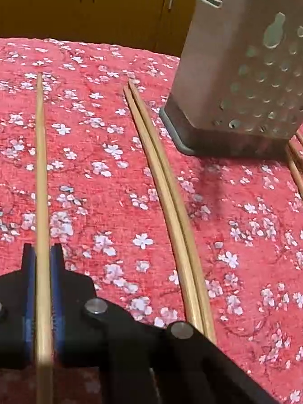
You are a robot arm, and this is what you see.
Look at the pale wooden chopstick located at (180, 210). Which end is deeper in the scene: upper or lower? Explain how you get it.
Ends: upper (129, 80); lower (211, 345)
Axis, lower to upper (right, down, forward): x=-0.23, y=-0.81, z=0.53
Result: upper
